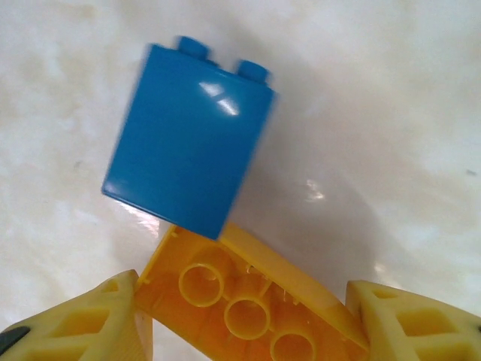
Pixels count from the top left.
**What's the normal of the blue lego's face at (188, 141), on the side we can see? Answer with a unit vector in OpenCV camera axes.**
x=-0.06, y=0.12, z=-0.99

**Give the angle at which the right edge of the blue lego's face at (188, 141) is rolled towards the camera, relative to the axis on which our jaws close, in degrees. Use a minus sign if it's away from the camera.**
4

